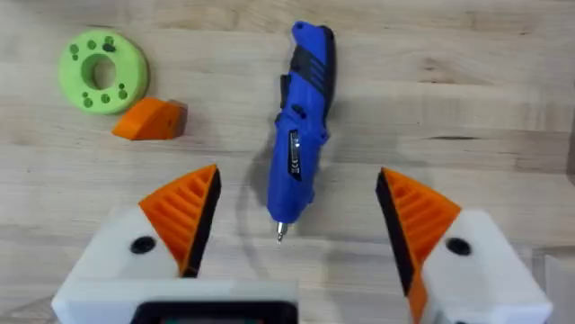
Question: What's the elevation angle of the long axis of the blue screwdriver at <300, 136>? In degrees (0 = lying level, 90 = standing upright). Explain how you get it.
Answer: Ends: upper <319, 24>; lower <281, 243>
Axis, lower to upper (right, down, forward): [0.17, -0.99, -0.02]
Up: [-0.04, 0.08, -1.00]
Result: 3°.

